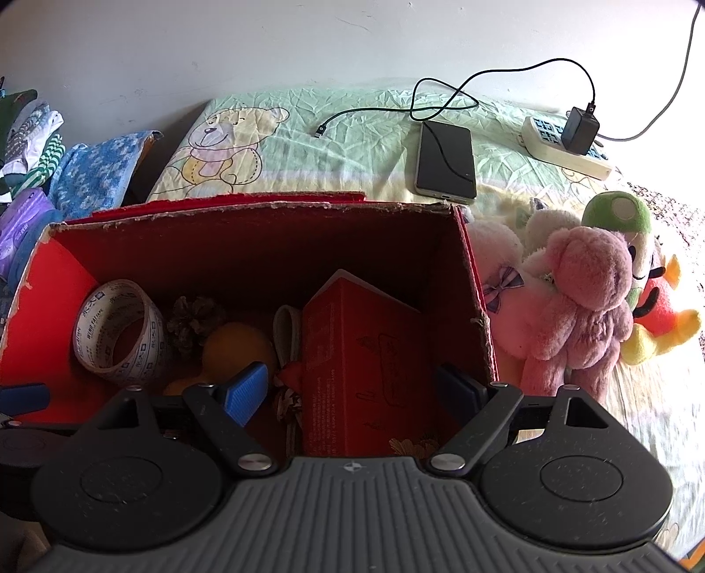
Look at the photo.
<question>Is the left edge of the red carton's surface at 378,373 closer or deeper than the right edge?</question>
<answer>closer</answer>
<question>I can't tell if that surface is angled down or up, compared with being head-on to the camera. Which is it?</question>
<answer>up</answer>
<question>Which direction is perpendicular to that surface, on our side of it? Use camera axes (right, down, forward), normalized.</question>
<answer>[0.62, -0.48, -0.62]</answer>
